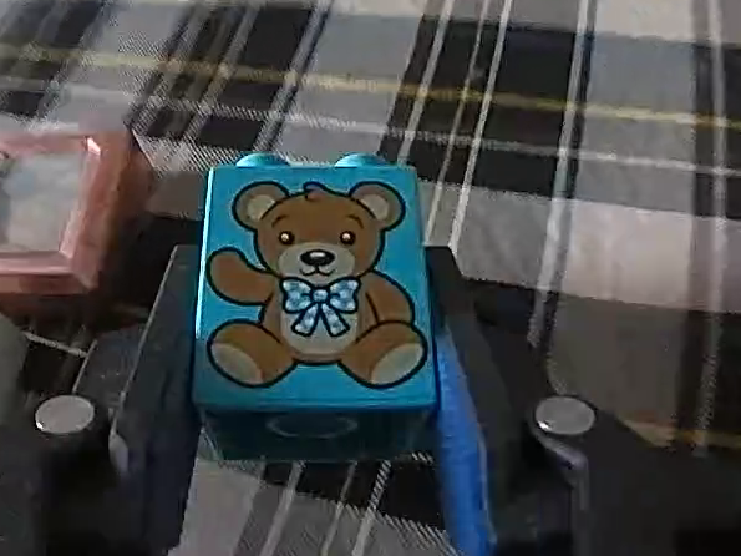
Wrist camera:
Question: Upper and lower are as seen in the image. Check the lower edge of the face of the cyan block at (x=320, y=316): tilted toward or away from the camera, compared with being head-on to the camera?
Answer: toward

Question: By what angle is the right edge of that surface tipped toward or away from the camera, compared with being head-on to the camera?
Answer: away by 1°

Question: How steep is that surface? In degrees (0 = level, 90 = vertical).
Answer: 14°

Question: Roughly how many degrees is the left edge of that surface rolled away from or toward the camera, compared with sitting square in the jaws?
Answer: away by 1°

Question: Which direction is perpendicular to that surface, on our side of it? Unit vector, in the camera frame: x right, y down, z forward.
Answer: x=0.07, y=-0.40, z=-0.91

